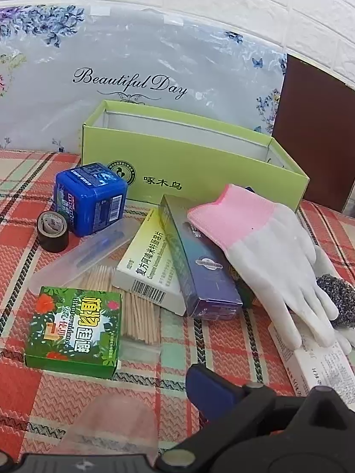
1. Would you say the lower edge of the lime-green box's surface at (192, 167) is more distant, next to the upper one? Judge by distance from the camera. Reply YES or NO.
YES
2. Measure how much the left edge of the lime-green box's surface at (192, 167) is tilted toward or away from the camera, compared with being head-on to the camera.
Toward by 4°.
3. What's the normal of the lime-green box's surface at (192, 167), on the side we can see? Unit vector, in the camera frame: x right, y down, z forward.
x=0.01, y=0.59, z=-0.81
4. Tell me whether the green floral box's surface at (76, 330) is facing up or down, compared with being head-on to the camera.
Up.
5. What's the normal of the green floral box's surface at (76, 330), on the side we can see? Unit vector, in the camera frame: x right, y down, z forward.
x=0.21, y=-0.73, z=-0.65
